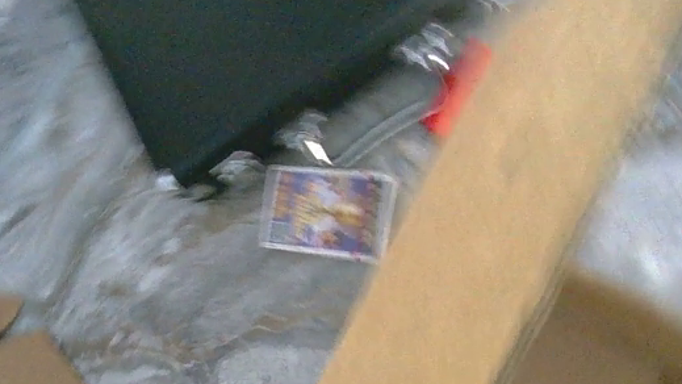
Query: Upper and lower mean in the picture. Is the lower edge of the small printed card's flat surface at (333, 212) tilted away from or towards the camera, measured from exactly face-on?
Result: towards
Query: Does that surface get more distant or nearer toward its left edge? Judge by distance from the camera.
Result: more distant
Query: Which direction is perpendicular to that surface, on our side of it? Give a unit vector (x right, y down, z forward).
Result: [-0.25, -0.20, -0.95]
